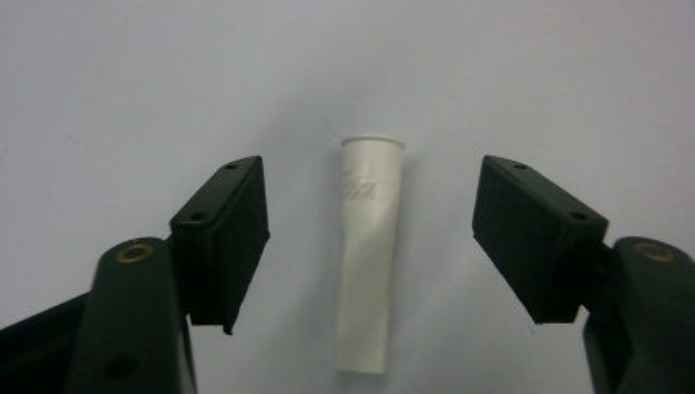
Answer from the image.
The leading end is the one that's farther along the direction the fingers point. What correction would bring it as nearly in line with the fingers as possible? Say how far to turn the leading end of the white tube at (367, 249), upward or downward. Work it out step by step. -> Ends: upper (374, 136); lower (360, 372)
Axis, lower to upper (right, down, forward): [0.06, -0.99, 0.10]
Fingers: [0.00, -0.30, 0.95]
Result: turn it downward by 67°
